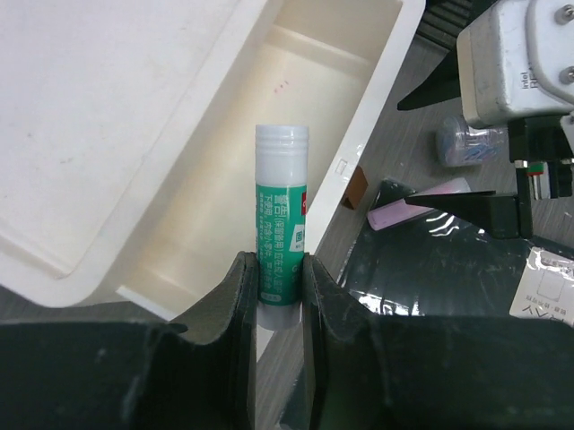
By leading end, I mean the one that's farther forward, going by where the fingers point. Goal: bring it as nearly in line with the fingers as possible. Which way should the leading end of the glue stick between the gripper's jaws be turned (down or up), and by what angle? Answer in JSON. {"turn": "down", "degrees": 55}
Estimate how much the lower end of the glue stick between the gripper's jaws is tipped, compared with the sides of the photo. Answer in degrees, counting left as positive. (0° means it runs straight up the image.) 1
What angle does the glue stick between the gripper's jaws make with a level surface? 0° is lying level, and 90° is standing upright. 25 degrees
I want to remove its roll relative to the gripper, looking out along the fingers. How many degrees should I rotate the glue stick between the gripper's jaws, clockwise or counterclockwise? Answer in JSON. {"turn": "counterclockwise", "degrees": 1}
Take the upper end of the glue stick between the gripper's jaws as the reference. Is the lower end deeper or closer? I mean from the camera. deeper
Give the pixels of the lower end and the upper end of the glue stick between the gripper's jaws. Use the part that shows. (279, 330) and (283, 125)
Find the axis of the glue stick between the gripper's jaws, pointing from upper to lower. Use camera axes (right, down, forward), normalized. (-0.02, 0.97, 0.26)
